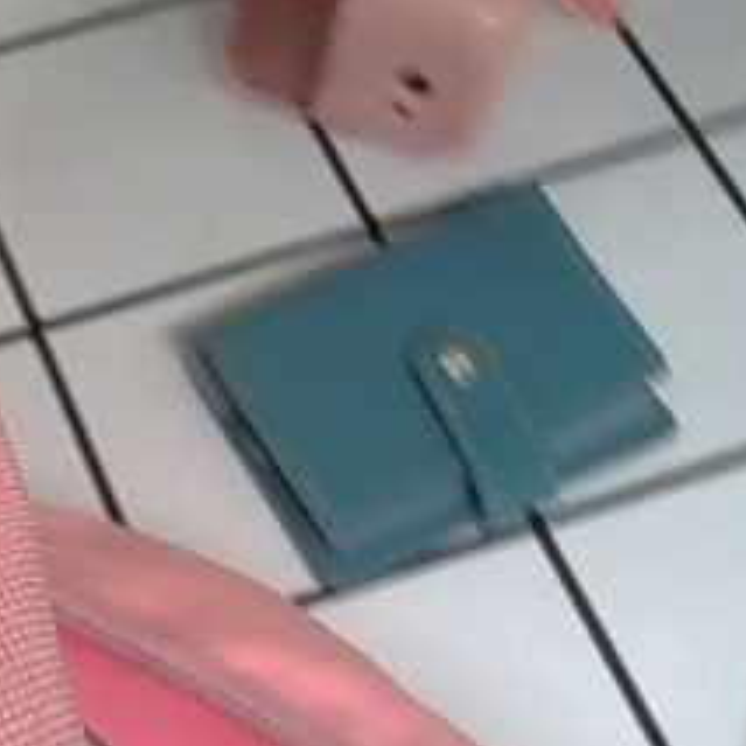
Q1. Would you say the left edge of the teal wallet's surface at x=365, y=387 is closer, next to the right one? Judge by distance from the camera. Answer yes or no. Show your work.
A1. Normal (right, down, forward): (0.22, -0.53, -0.82)
Result: yes

